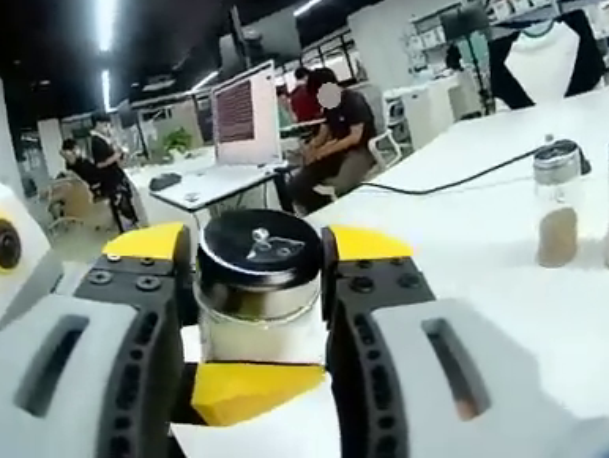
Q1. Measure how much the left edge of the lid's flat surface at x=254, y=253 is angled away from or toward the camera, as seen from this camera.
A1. 2° toward

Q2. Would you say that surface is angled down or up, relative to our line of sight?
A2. up

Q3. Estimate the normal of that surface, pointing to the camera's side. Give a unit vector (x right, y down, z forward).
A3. (0.08, -0.81, -0.58)

